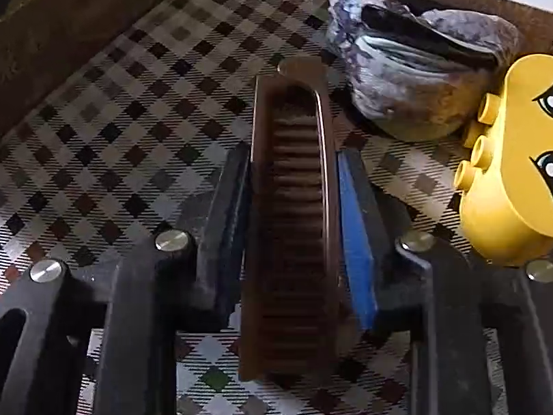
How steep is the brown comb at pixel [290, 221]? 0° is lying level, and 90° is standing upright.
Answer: 3 degrees.
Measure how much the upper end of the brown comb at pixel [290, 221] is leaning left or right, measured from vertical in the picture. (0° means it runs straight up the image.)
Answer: 1 degree right.
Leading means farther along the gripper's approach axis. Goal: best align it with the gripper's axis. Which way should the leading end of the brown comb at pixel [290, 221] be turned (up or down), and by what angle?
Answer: Turn it 39 degrees down.
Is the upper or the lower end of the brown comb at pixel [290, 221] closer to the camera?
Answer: Lower.
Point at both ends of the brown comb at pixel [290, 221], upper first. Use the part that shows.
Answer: [292, 57] and [288, 381]
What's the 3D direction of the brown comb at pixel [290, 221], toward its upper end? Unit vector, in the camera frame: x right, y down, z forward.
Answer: (0.02, -0.97, 0.25)
